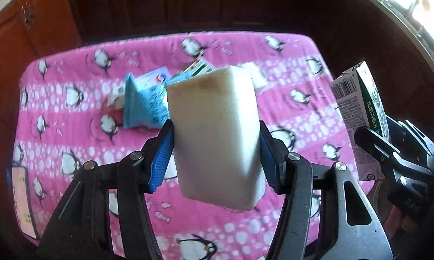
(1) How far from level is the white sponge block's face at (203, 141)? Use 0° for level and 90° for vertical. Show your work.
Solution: Normal (right, down, forward): [-0.50, 0.21, -0.84]
Up: [0.12, -0.40, -0.91]
Result: 52 degrees
